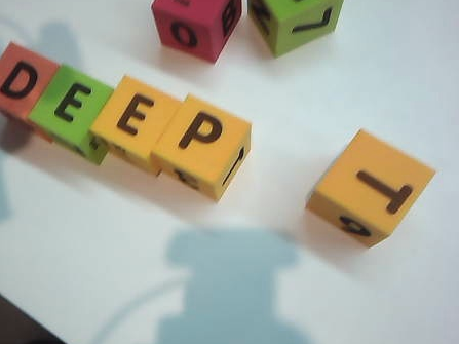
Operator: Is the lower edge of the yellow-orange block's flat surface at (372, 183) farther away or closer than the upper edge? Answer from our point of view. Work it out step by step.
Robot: Normal (right, down, forward): (-0.03, -0.31, -0.95)
Result: Closer
